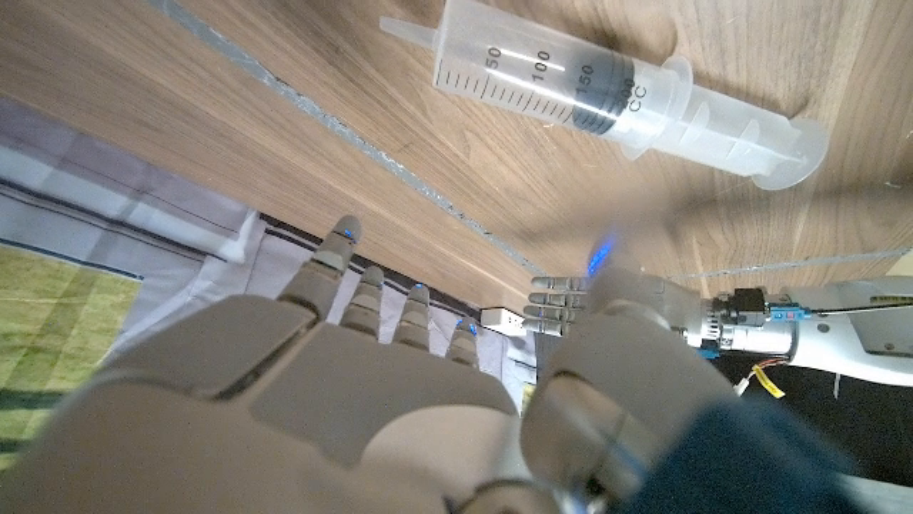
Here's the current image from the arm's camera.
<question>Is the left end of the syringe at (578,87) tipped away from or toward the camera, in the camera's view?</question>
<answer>toward</answer>
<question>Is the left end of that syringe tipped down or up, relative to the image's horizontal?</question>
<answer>up</answer>
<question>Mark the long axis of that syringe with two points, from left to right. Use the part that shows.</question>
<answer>(381,23) and (818,165)</answer>
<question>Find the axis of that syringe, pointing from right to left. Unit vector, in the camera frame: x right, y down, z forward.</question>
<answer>(-0.97, -0.17, -0.18)</answer>
